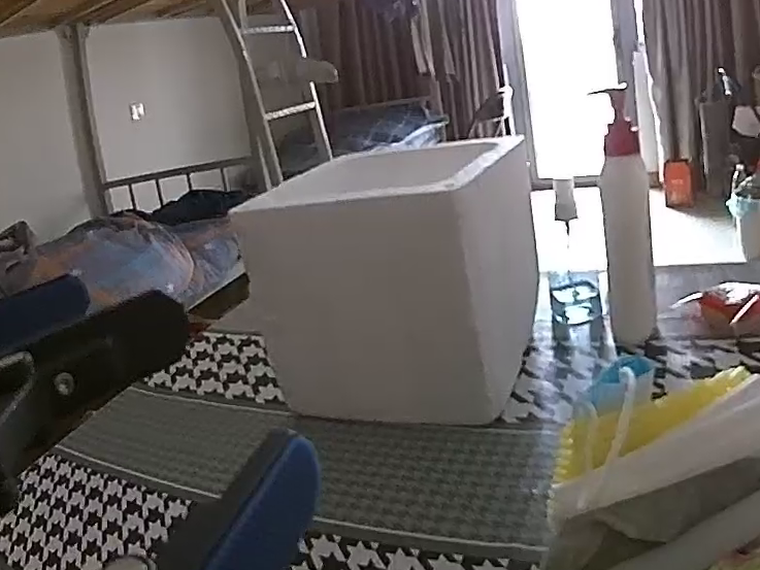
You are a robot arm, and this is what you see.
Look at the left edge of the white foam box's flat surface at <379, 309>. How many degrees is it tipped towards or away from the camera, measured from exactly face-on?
Away from the camera by 27°

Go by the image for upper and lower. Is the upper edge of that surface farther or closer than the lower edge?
Closer

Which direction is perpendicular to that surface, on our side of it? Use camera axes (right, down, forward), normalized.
[-0.41, 0.39, -0.83]

